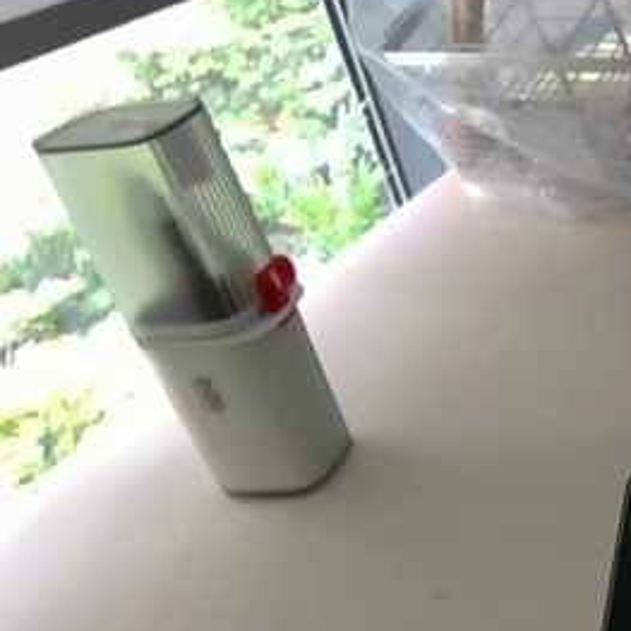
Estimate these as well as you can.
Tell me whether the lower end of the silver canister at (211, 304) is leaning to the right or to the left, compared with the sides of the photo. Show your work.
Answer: Ends: lower (305, 492); upper (113, 105)
Result: to the right
